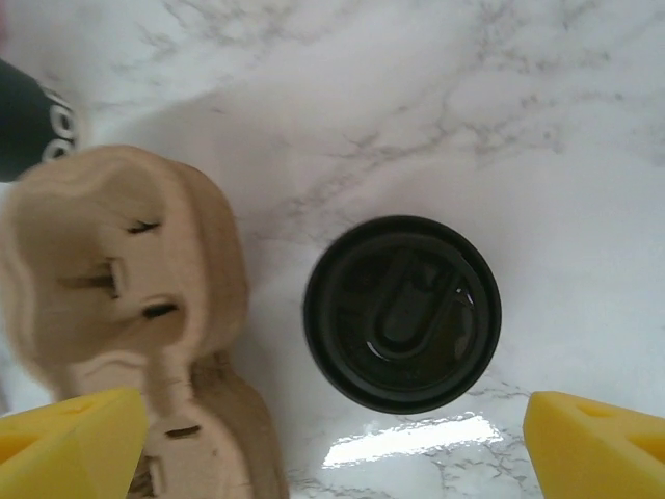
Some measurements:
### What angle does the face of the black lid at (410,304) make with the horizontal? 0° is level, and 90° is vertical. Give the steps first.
Normal (right, down, forward): (-0.23, -0.03, -0.97)
Up: (-0.20, -0.04, -0.98)
Result: 2°

